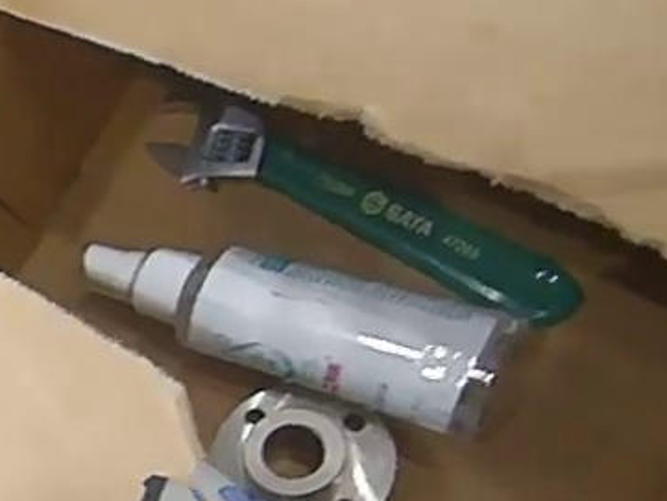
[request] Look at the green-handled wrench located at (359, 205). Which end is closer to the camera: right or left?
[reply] right
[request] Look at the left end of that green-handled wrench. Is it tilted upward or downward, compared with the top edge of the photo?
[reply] up
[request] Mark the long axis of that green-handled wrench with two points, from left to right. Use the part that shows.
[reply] (166, 118) and (574, 311)
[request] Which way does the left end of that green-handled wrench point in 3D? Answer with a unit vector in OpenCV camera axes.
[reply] x=-0.80, y=-0.49, z=0.34
